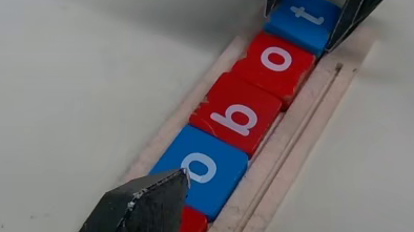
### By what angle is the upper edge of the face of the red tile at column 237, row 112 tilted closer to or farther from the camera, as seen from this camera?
farther by 30°

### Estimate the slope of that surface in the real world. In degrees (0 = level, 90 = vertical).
2°

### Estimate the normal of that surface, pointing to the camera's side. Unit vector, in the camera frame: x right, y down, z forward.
(0.00, -0.49, -0.87)

